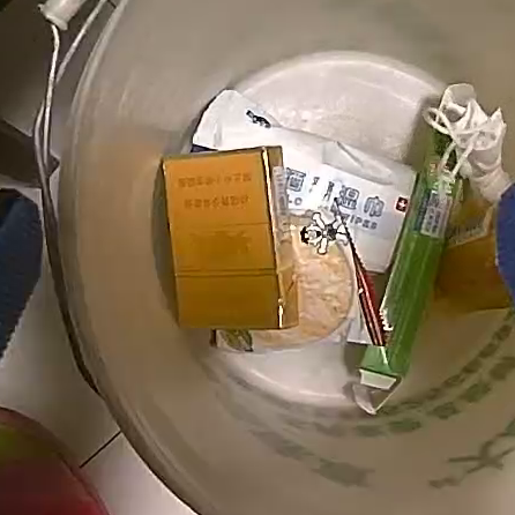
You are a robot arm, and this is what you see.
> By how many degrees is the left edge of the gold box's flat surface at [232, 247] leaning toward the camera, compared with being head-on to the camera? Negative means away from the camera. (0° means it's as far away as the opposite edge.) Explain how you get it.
Normal (right, down, forward): [-0.21, 0.25, -0.94]
Result: -15
